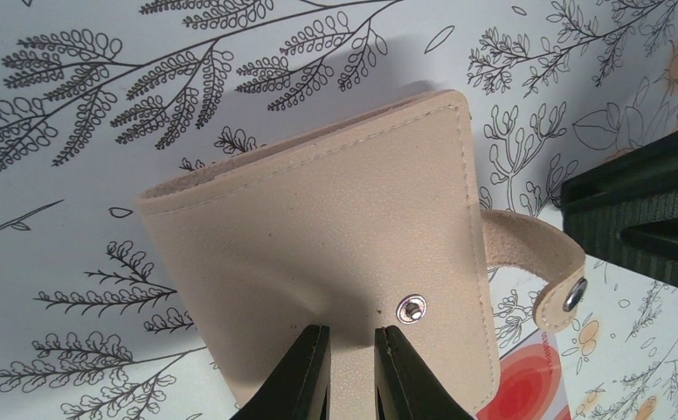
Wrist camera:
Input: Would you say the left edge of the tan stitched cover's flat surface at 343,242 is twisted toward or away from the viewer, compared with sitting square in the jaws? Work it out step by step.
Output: Normal (right, down, forward): (0.34, 0.33, -0.88)
Line between the fingertips: (1.00, -0.01, -0.04)
Result: Toward.
